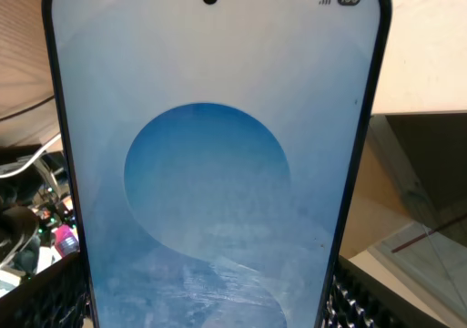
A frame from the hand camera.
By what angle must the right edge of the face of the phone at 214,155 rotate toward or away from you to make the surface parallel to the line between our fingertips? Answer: 0°
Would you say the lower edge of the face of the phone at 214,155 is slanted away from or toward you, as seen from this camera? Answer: Away
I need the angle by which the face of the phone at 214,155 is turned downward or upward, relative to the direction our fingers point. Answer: Up by 4°
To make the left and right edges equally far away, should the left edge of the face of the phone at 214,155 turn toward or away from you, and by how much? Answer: Turn it away from me by 1°
